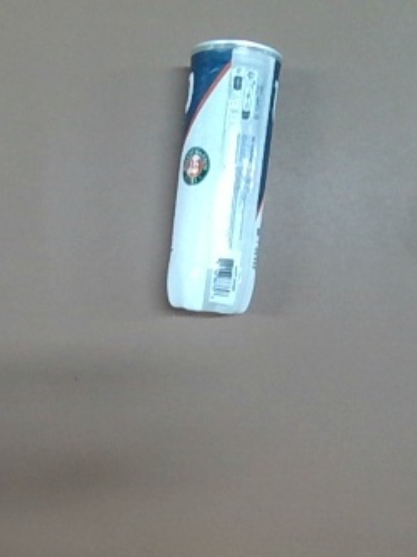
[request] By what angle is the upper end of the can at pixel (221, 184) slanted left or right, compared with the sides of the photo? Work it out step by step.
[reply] Ends: upper (240, 40); lower (204, 312)
Result: right by 8°
